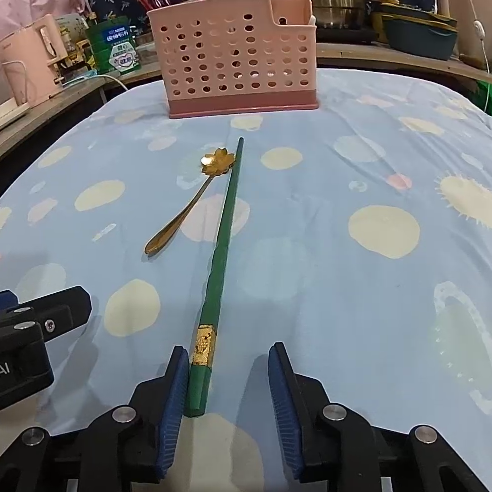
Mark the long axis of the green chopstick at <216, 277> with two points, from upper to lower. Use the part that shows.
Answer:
<241, 138> and <192, 418>
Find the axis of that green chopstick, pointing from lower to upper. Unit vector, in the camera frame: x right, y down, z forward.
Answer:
x=0.06, y=-0.67, z=0.74
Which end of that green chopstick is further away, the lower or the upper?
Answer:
the upper end
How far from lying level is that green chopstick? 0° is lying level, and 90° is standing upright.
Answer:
2°
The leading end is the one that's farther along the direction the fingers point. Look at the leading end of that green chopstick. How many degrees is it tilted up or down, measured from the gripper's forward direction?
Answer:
34° up
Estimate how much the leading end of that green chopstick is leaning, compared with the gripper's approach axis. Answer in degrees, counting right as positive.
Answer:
7
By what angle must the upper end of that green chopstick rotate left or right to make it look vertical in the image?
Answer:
turn it 10° left
